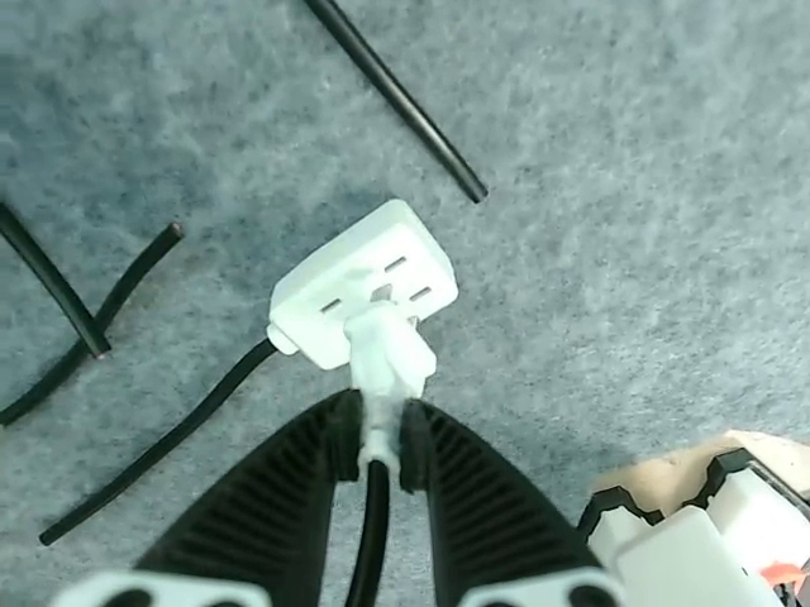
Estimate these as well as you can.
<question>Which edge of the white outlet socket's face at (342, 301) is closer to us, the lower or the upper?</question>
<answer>upper</answer>
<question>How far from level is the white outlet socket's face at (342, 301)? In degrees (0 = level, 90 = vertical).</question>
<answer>4 degrees</answer>
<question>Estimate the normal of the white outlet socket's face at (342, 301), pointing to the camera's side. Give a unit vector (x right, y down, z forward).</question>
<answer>x=0.00, y=0.53, z=-0.85</answer>
